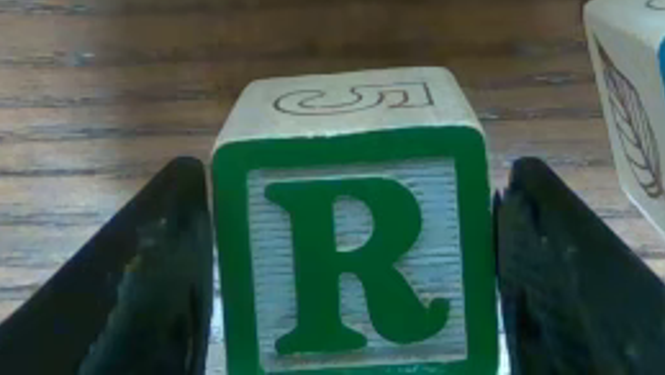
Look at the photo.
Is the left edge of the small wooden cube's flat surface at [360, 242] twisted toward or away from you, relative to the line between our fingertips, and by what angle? 0°.
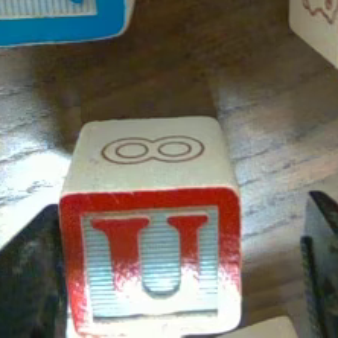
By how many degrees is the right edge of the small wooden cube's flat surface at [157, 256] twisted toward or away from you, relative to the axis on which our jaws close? Away by 2°.
